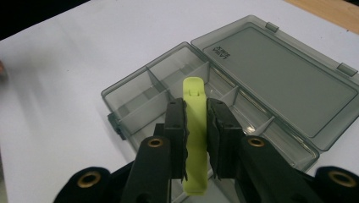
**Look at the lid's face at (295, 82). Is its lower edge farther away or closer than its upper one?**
Closer.

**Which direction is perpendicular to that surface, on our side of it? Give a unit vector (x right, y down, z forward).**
(-0.10, -0.50, -0.86)

